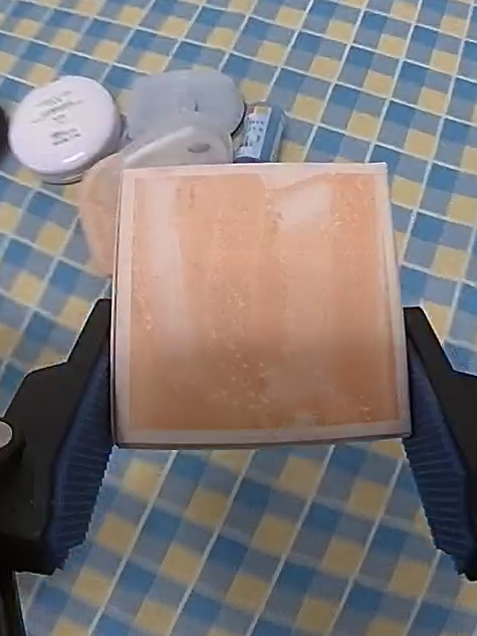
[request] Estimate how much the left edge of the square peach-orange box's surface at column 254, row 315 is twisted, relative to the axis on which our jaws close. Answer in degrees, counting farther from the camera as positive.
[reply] 1
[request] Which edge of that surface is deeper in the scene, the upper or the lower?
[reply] Upper.
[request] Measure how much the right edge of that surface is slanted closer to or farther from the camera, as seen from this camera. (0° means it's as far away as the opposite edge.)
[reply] 0 degrees.
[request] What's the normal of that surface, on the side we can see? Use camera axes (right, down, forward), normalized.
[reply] x=-0.03, y=-0.16, z=-0.99
